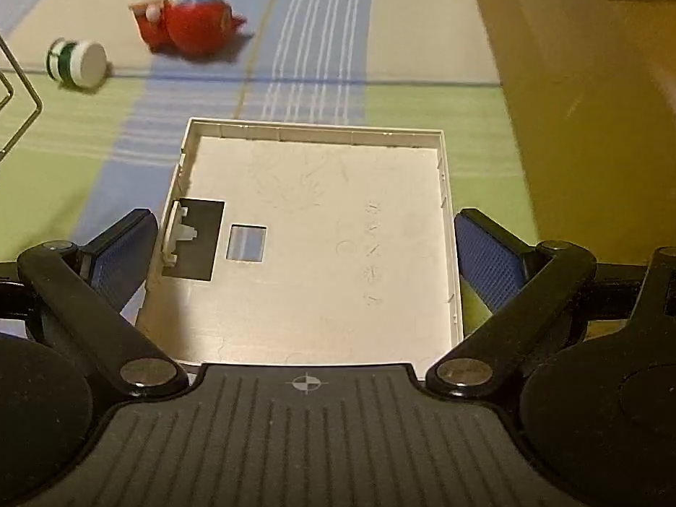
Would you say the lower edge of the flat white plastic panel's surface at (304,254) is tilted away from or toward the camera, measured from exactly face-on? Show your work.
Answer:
Normal (right, down, forward): x=0.04, y=-0.42, z=-0.91
Result: Toward the camera.
